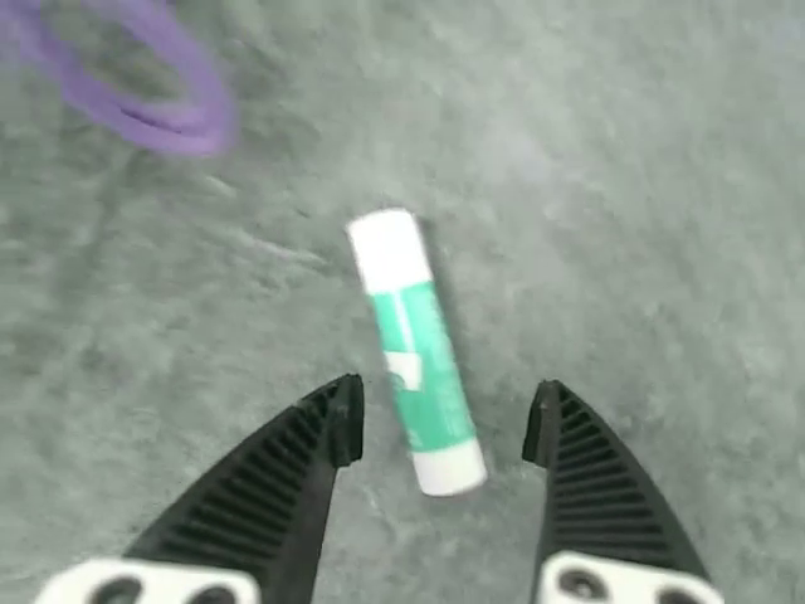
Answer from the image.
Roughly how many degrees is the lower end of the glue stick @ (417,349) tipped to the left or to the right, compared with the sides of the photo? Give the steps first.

Ends: lower (454,494); upper (382,210)
Result: Right by 14°.

